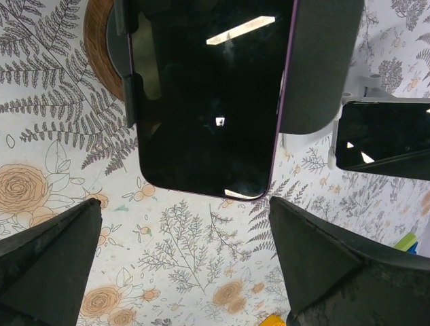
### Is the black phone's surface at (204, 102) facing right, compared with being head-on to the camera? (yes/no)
no

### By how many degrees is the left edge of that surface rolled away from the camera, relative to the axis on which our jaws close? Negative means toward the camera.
16

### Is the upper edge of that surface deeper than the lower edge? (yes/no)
no

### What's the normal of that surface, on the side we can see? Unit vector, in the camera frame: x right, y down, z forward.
x=-0.19, y=0.44, z=-0.87

